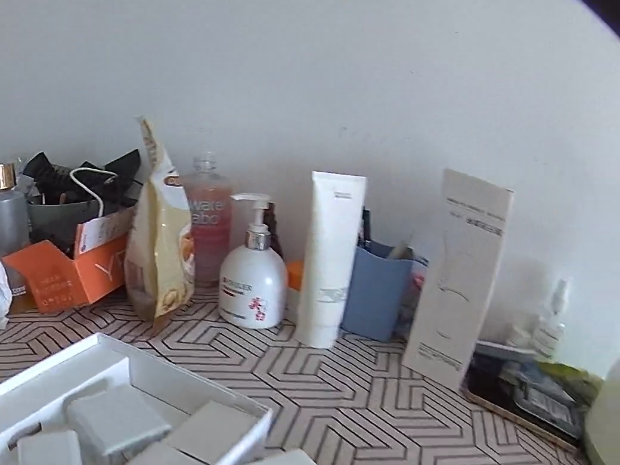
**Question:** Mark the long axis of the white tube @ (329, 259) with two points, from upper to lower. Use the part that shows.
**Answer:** (342, 172) and (311, 346)

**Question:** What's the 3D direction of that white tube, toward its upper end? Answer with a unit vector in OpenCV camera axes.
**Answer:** (0.18, -0.97, -0.15)

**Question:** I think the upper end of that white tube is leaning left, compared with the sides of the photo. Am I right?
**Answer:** no

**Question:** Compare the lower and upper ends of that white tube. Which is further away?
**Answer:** the lower end

